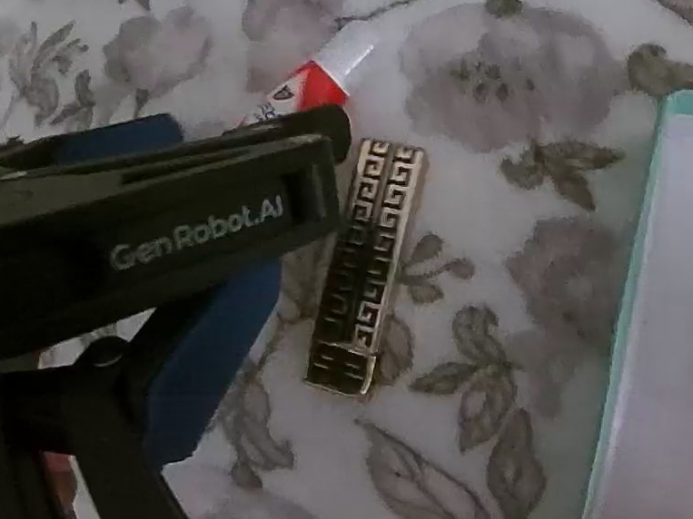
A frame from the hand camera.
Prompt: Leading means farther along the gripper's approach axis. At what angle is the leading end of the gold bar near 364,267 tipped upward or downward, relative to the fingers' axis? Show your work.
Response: Ends: upper 398,142; lower 333,392
Axis, lower to upper (right, down, forward): (0.27, -0.96, 0.01)
Fingers: (0.25, -0.56, 0.79)
Result: upward by 51°

